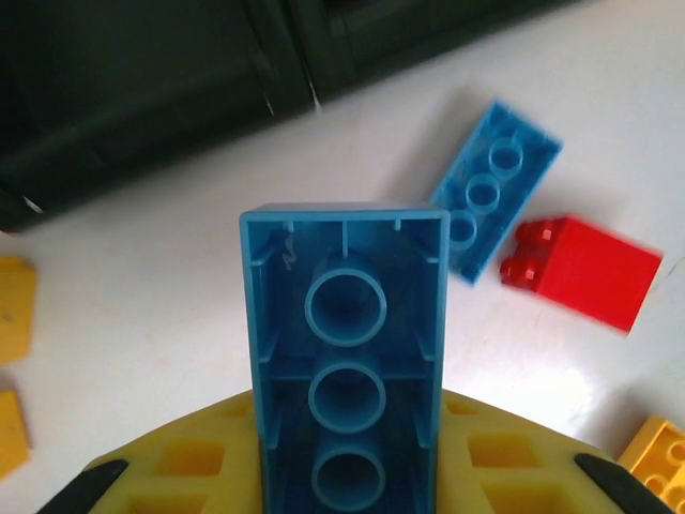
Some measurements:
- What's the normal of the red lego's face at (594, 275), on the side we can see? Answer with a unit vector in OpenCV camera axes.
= x=0.00, y=0.05, z=-1.00
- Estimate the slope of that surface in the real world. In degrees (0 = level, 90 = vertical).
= 1 deg
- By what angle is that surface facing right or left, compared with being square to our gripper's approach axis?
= 1 deg right
